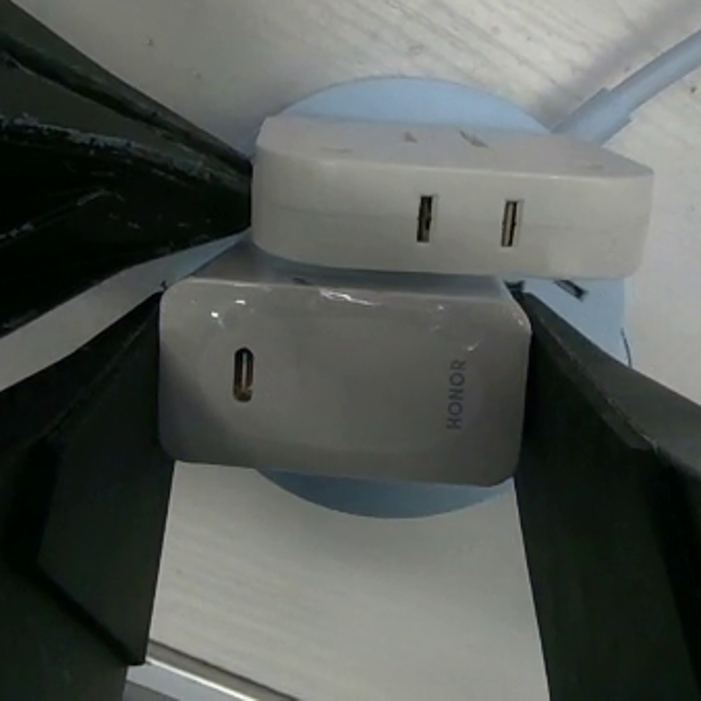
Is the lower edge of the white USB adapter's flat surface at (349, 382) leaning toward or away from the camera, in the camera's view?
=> away
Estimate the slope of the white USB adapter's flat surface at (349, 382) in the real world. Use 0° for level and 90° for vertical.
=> 10°
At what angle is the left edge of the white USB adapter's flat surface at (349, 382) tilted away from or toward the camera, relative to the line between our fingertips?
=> away by 4°
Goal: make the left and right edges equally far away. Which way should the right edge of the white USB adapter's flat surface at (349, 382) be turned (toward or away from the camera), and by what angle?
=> turn it away from the camera by 5°
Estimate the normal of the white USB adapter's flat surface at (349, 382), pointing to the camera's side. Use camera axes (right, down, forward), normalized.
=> [-0.08, 0.28, -0.96]
